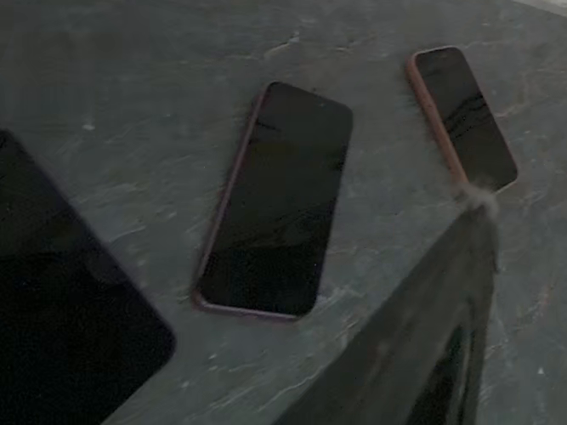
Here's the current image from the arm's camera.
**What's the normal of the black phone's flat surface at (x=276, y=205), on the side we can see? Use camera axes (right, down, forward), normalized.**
(0.47, -0.37, -0.80)

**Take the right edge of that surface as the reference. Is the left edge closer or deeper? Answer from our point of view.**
Closer

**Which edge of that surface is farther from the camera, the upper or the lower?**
Upper

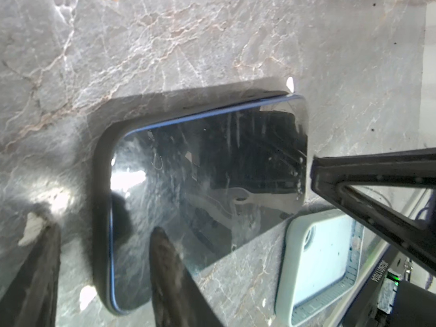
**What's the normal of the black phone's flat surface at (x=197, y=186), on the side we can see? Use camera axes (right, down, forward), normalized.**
(0.79, 0.25, -0.56)

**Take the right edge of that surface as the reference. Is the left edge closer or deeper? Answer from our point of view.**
Closer

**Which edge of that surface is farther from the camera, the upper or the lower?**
Lower

